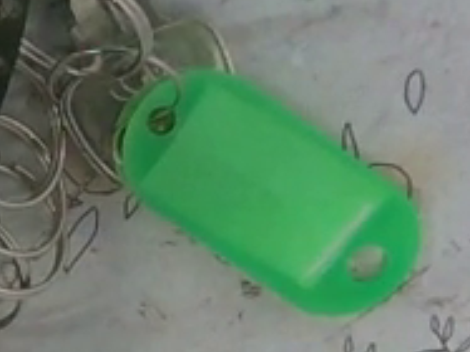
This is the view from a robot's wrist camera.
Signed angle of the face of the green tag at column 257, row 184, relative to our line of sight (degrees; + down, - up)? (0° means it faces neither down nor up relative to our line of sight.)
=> 11
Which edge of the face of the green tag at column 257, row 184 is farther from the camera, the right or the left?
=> right
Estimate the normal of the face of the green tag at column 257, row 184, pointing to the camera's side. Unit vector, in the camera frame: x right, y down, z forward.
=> [0.31, 0.18, -0.94]
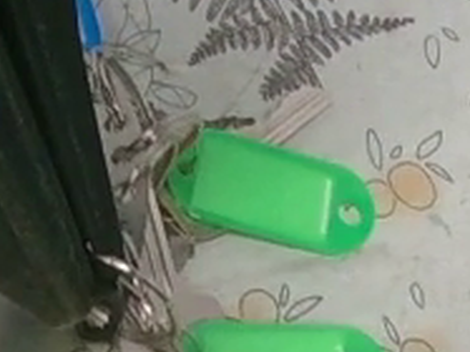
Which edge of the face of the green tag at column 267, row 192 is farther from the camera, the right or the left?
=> right
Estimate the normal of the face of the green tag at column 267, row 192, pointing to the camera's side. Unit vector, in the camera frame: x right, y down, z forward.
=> [0.17, -0.44, -0.88]
